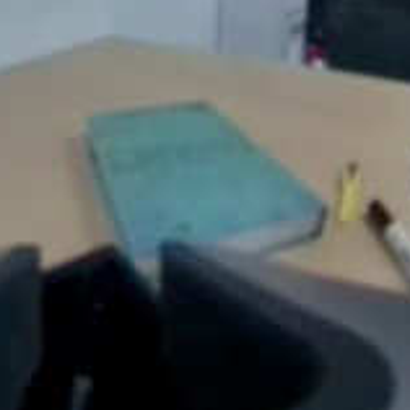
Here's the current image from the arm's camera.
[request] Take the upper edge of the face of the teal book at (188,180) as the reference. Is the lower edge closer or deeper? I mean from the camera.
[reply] closer
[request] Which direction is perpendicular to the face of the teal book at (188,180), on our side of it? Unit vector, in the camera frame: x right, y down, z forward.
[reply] [0.07, -0.79, -0.61]
